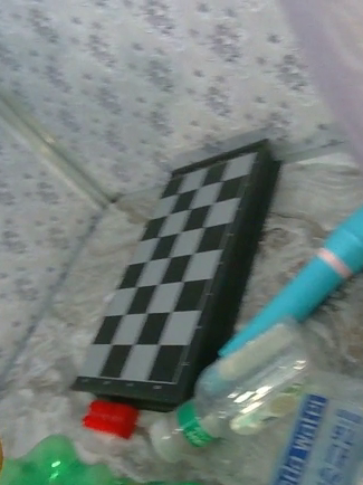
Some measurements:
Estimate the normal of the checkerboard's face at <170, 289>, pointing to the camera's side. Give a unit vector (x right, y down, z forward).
[-0.60, -0.60, -0.53]

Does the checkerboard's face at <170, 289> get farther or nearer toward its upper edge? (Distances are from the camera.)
farther

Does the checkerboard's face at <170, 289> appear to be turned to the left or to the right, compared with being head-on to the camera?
to the left

